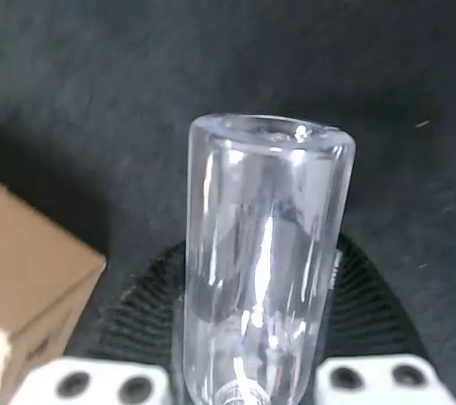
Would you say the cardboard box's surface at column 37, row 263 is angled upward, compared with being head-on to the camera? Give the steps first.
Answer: Normal (right, down, forward): (0.48, -0.78, -0.40)
Result: Yep
